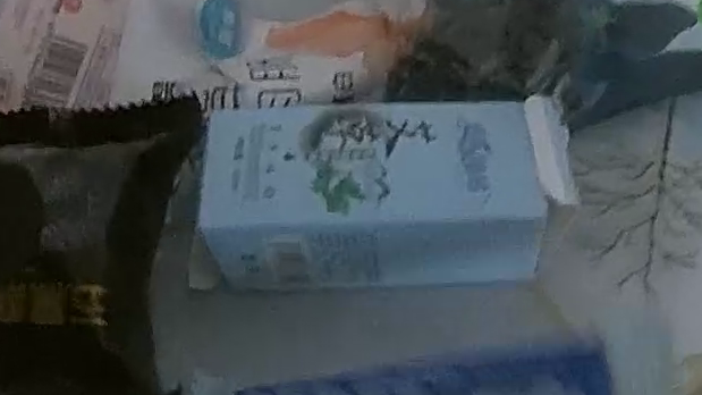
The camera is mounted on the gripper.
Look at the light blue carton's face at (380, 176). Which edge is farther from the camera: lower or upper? Upper.
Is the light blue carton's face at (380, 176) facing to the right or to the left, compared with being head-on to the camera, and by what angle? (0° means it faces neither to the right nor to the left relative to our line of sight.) 4° left.
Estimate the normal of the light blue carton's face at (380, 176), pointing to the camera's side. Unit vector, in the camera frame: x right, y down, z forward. x=-0.08, y=-0.52, z=-0.85
